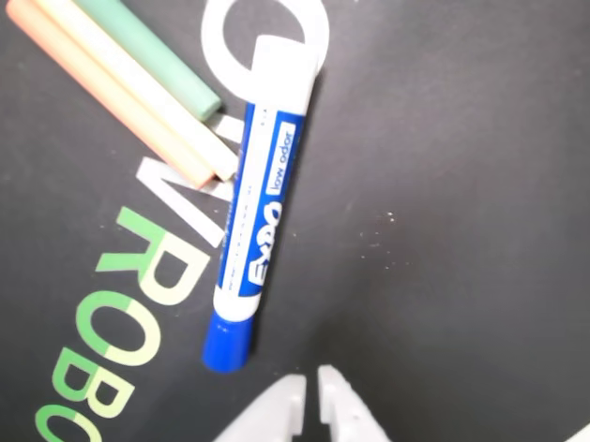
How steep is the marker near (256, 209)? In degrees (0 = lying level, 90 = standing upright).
0°
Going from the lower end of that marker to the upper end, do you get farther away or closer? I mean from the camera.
closer
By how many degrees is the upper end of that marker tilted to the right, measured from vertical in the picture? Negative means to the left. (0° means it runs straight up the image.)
12
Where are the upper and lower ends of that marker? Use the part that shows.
(292, 40) and (220, 371)
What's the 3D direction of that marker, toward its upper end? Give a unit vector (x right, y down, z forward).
(0.24, -0.91, -0.33)
